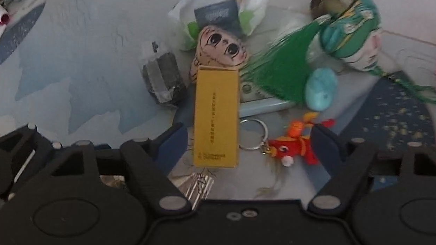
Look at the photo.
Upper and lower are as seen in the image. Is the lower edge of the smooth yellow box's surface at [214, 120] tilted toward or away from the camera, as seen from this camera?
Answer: Toward the camera.
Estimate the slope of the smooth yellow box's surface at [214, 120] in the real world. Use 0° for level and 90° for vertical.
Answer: 15 deg.
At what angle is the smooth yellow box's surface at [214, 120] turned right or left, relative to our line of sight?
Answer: 9 deg left.
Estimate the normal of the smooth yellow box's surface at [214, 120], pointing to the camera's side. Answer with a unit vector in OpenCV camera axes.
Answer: (-0.15, -0.18, -0.97)
